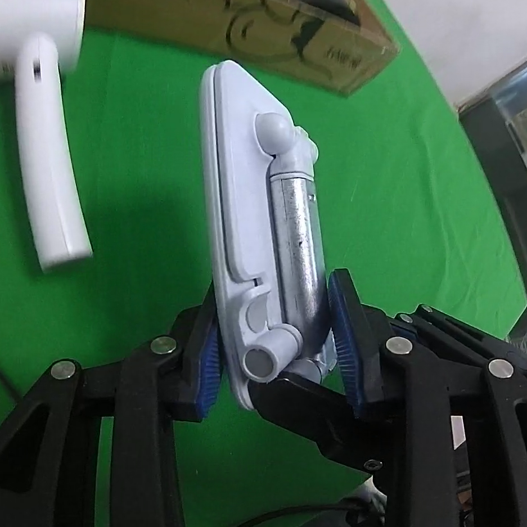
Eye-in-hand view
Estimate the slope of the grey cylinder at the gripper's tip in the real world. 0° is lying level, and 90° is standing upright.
14°.

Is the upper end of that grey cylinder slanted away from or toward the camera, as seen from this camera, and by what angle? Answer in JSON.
{"direction": "toward", "degrees": 5}

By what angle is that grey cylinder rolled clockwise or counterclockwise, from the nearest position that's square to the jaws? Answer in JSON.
{"direction": "counterclockwise", "degrees": 9}

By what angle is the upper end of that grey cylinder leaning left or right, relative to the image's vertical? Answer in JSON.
{"direction": "left", "degrees": 8}

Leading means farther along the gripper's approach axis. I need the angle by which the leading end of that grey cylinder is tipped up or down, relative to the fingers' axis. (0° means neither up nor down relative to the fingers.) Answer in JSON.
{"direction": "up", "degrees": 66}

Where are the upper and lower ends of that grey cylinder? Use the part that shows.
(x=289, y=174) and (x=313, y=357)

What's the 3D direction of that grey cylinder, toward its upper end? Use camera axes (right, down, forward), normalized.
(-0.13, -0.99, -0.06)

